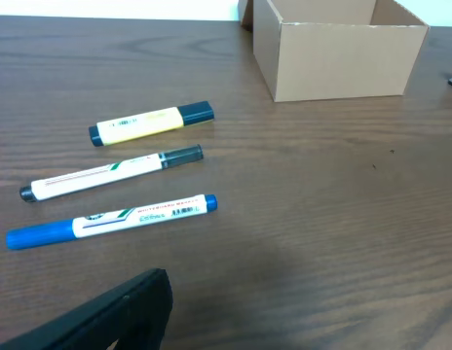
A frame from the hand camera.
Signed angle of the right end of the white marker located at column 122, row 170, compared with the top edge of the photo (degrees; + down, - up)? -14
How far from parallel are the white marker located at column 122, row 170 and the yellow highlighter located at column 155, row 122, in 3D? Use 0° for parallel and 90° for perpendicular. 3°.
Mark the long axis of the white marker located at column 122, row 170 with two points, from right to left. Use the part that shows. column 201, row 151 and column 20, row 195
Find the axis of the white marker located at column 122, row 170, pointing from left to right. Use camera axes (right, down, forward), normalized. (0.94, -0.28, 0.19)
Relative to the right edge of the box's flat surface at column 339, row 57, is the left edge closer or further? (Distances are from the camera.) Closer.
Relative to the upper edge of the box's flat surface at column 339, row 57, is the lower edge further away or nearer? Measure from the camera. Further away.
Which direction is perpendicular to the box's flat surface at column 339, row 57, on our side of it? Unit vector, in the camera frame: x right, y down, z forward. (0.14, 0.75, -0.65)
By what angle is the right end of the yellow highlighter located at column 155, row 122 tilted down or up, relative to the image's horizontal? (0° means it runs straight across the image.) 13° up.
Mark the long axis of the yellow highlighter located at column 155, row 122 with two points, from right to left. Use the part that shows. column 212, row 108 and column 90, row 137
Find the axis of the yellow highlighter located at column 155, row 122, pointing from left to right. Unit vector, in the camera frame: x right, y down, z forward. (0.93, -0.32, 0.20)
